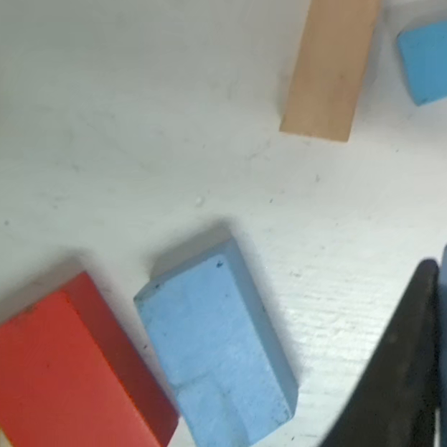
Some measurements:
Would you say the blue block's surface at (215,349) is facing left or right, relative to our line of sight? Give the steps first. Normal (right, down, forward): (-0.25, 0.24, -0.94)
Result: left
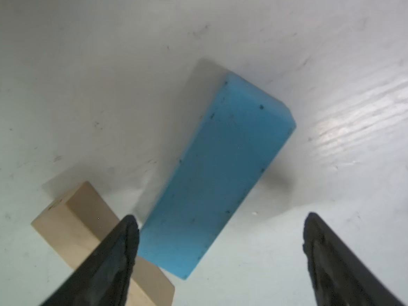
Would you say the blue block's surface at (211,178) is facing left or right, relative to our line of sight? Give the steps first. Normal (right, down, forward): (-0.19, 0.53, -0.83)
Result: left
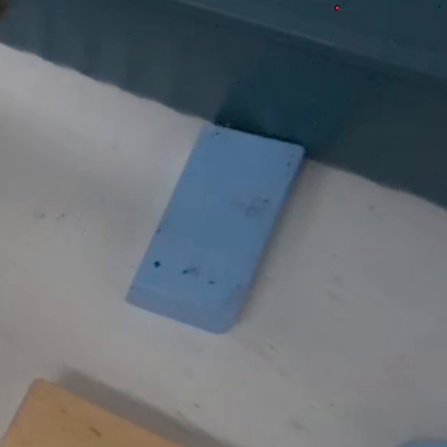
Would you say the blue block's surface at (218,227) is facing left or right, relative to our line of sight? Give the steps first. Normal (right, down, forward): (0.21, -0.47, -0.86)
Result: right
